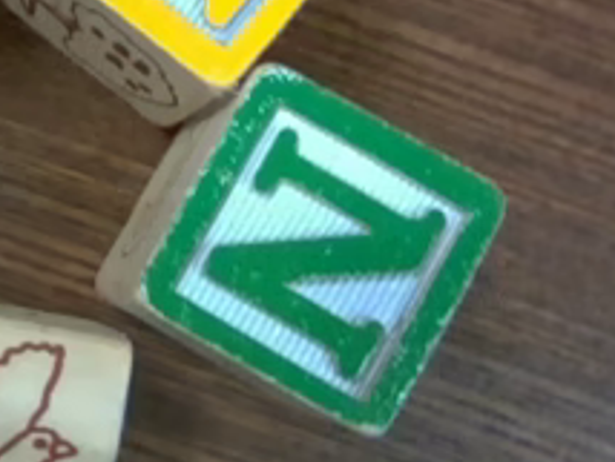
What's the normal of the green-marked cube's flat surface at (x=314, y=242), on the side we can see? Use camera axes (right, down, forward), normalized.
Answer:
x=0.34, y=-0.04, z=-0.94
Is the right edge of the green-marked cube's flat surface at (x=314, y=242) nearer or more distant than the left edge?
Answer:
More distant
